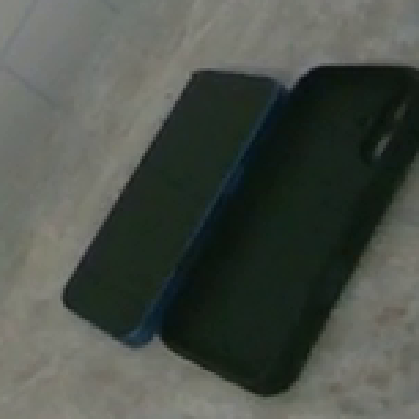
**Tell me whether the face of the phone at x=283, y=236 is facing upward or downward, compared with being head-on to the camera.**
Upward

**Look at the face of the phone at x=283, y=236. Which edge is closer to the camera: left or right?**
The right edge

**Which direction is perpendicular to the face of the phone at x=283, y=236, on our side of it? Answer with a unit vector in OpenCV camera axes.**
[-0.68, -0.51, -0.53]

